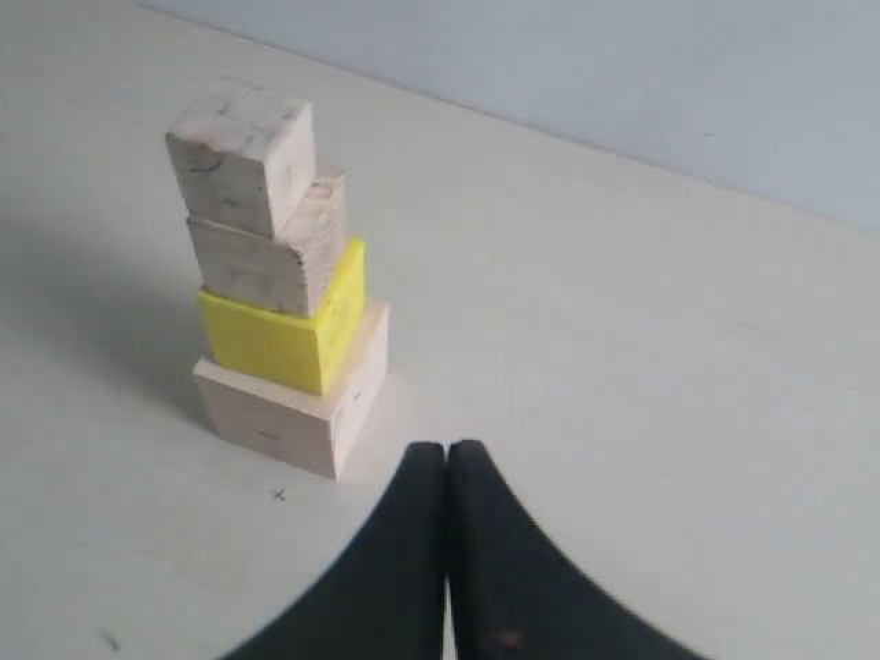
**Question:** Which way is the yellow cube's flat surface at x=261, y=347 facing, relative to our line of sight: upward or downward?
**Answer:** down

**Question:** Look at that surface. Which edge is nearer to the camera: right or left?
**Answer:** right

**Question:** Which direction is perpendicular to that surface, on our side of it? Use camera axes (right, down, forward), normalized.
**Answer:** x=-0.29, y=0.76, z=-0.58

